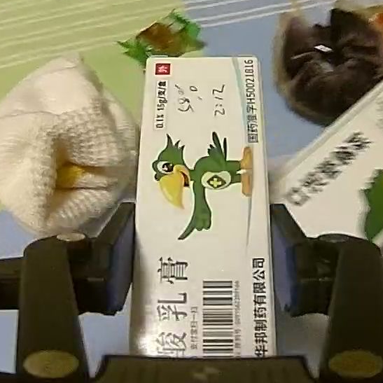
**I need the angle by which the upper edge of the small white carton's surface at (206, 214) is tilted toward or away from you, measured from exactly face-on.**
20 degrees away from me

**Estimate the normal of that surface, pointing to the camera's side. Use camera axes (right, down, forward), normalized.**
x=-0.01, y=-0.39, z=-0.92

